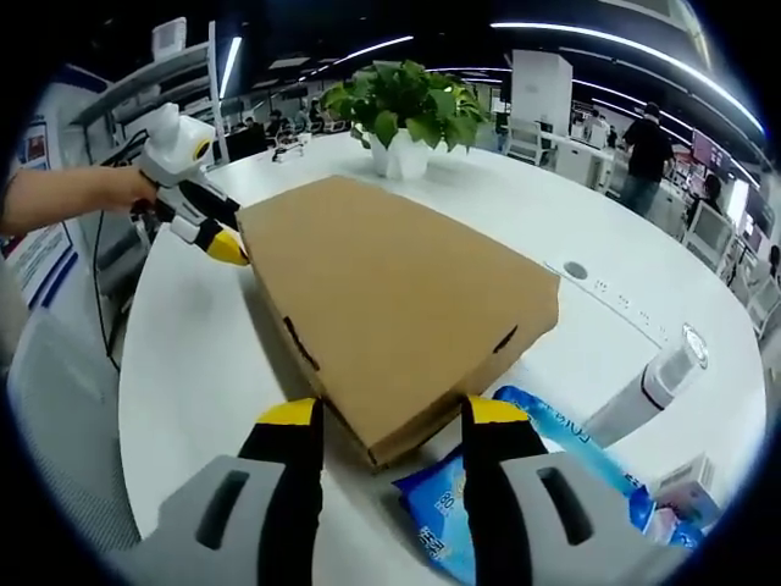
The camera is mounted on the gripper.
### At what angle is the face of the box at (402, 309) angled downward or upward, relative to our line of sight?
43 degrees upward

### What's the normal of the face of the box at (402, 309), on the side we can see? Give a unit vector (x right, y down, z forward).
[-0.08, -0.73, -0.68]

